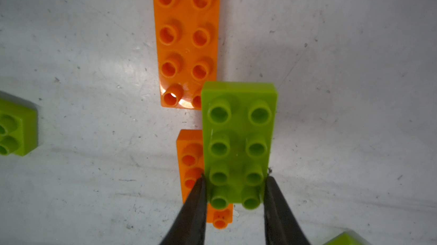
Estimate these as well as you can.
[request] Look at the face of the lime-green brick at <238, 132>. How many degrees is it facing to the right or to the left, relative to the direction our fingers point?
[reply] right by 1 degree
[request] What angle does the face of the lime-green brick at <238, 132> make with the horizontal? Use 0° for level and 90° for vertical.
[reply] 2 degrees
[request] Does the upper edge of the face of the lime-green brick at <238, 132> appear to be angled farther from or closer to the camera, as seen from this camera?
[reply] closer
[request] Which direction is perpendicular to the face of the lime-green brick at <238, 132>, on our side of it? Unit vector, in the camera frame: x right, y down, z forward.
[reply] [-0.09, 0.50, -0.86]
